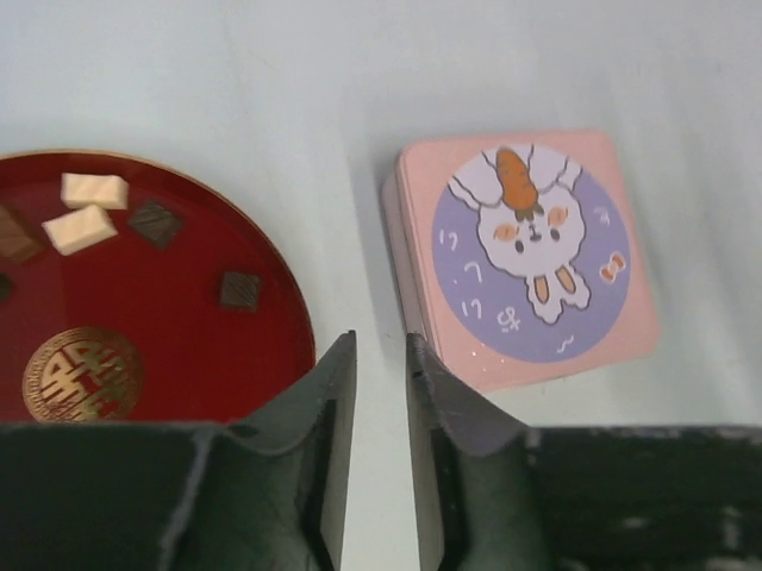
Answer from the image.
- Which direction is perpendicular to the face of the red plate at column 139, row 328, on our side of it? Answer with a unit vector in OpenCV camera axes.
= (0.23, -0.13, -0.96)
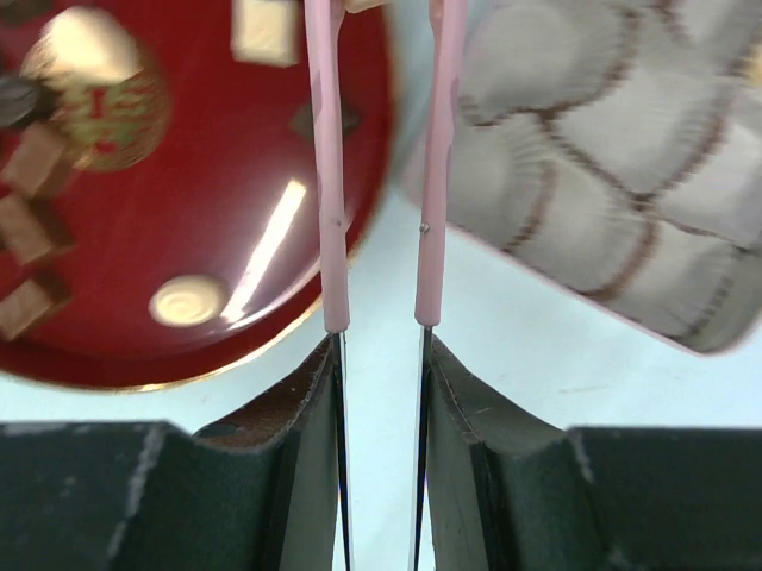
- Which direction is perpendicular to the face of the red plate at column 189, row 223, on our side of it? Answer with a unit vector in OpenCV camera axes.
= (0.03, 0.24, -0.97)
